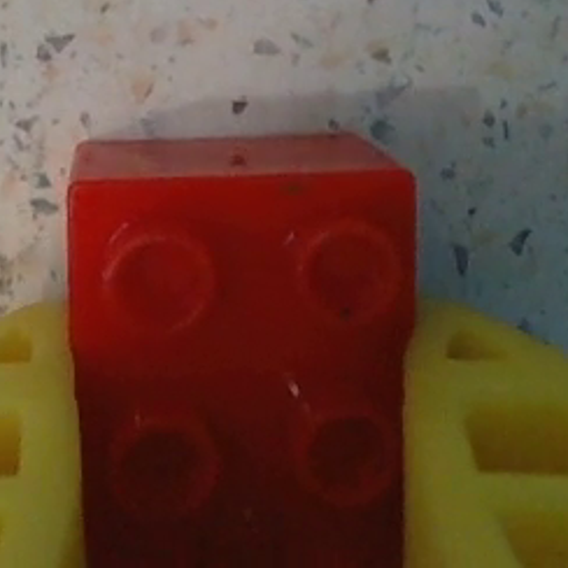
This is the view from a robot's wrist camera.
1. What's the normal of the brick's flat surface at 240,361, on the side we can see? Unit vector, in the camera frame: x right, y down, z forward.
[0.16, 0.27, -0.95]
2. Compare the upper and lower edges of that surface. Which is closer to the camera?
The upper edge
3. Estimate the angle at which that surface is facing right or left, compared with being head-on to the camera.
Right by 7 degrees
